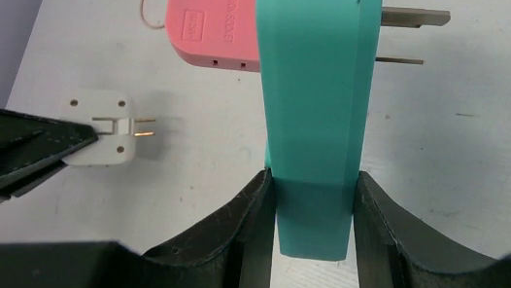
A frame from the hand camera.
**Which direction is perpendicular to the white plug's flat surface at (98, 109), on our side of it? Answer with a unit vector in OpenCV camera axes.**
[0.26, -0.18, -0.95]

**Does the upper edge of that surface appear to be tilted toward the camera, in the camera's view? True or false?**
false

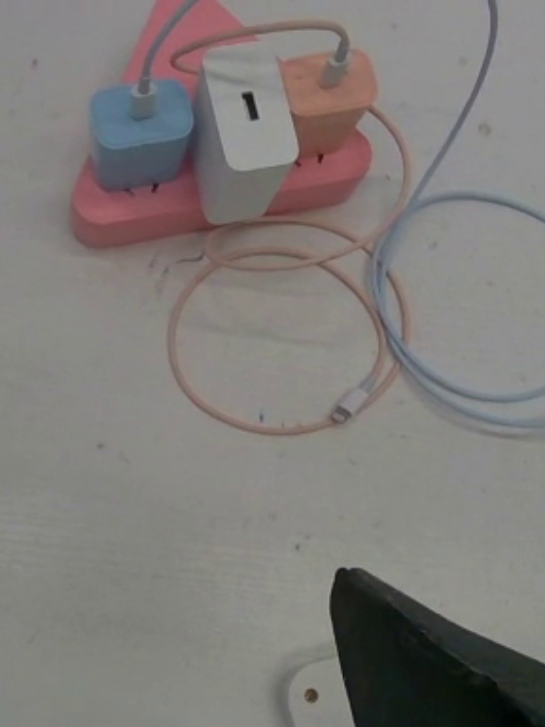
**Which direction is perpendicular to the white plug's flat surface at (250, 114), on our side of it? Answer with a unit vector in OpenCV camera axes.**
[0.24, -0.24, -0.94]

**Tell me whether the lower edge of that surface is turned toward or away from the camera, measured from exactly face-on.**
toward

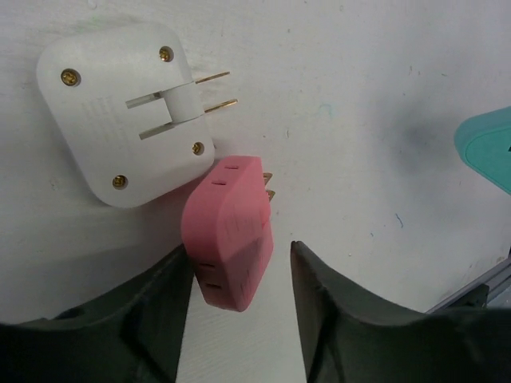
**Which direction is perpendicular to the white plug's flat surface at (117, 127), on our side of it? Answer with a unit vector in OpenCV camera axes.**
[0.60, 0.18, -0.78]

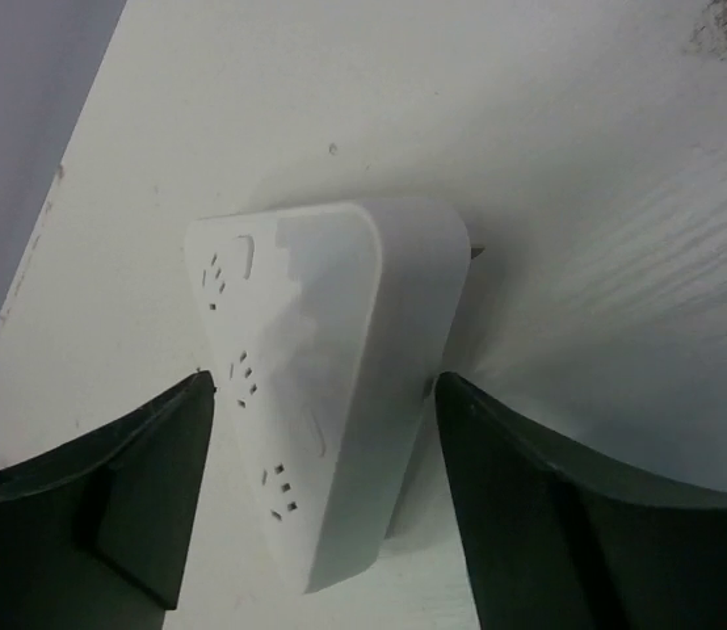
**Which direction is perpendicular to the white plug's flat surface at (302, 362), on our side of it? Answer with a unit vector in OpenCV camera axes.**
[-0.74, 0.07, -0.67]

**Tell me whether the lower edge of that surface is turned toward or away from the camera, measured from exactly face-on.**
away

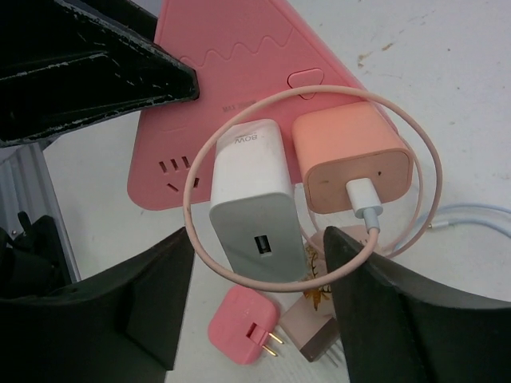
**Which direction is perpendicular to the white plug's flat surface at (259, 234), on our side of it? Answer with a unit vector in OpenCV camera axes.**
[0.01, 0.60, -0.80]

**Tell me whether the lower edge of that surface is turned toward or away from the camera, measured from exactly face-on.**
away

